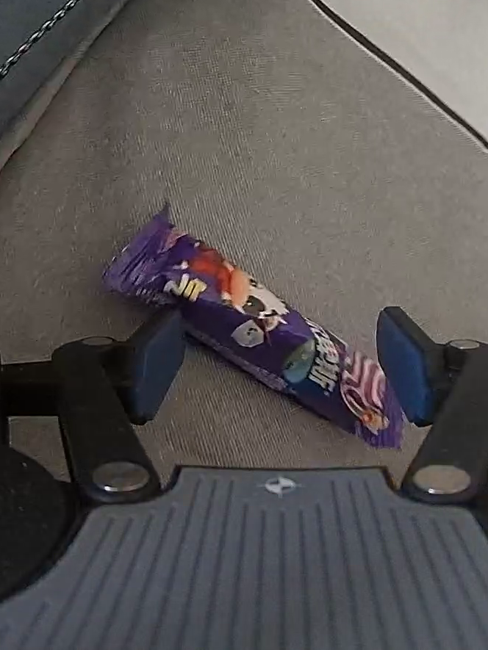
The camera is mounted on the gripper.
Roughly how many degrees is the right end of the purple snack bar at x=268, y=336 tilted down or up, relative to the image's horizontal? 36° down
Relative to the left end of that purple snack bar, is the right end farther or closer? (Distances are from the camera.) farther
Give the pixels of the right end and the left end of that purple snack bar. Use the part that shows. x=407, y=433 and x=134, y=232
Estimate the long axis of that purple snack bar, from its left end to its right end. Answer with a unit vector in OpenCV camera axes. [0.75, 0.57, 0.34]
